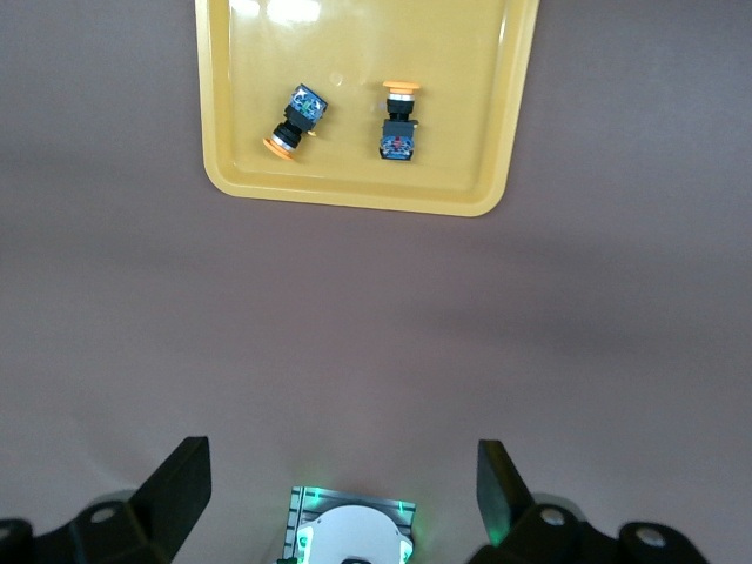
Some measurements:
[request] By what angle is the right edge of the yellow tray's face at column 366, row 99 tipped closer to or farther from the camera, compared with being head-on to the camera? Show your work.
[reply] Normal (right, down, forward): [-0.02, 0.37, -0.93]
Result: closer to the camera by 2 deg
